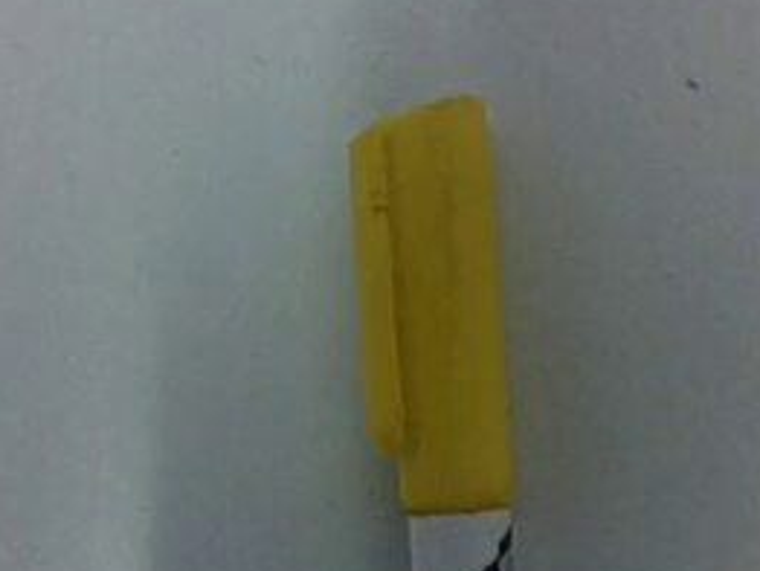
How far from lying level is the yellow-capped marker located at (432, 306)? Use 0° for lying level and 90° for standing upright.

4 deg

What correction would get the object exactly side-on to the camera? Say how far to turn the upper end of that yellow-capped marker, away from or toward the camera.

turn it 6 deg toward the camera

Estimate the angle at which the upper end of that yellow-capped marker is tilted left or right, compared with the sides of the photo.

5 deg left

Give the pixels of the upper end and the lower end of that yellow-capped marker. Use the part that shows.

(414, 101) and (452, 512)

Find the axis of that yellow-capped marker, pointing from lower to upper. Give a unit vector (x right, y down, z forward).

[-0.09, -0.99, 0.13]

